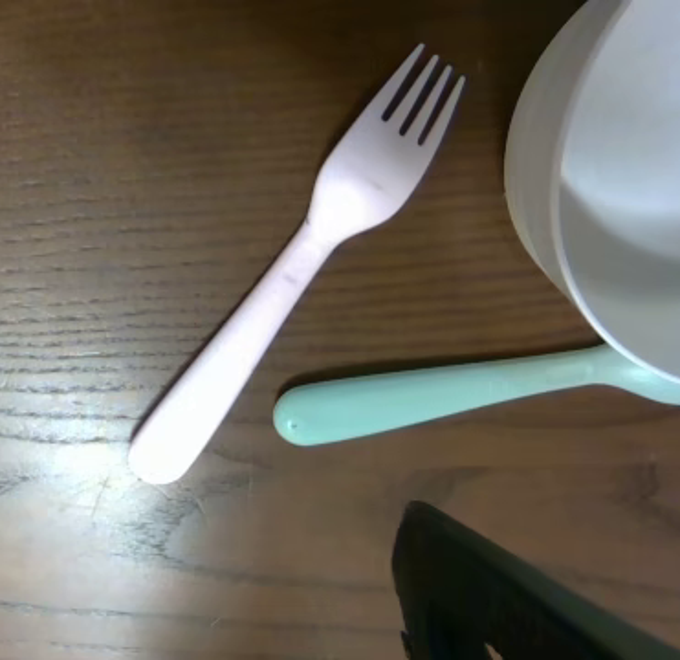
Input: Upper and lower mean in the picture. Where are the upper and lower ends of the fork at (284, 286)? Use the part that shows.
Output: (449, 61) and (141, 479)
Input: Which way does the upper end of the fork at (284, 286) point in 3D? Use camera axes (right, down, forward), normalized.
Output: (0.60, -0.78, -0.19)
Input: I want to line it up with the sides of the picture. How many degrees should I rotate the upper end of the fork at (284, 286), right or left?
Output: turn it 36° left
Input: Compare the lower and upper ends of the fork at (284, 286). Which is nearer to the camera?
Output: upper
